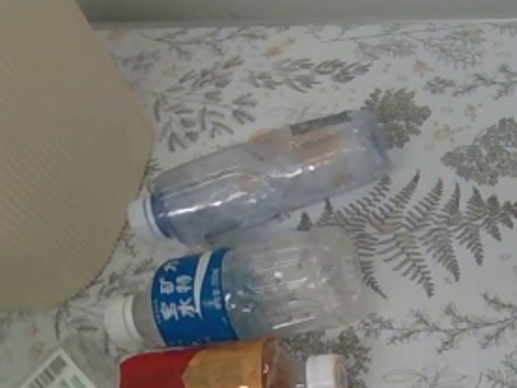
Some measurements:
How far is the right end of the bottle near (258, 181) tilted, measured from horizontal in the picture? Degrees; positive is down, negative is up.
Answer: -20
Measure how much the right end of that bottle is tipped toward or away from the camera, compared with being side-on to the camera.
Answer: toward by 6 degrees
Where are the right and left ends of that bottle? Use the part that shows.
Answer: (382, 137) and (130, 226)
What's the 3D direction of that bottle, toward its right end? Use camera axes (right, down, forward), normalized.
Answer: x=0.94, y=-0.34, z=-0.10
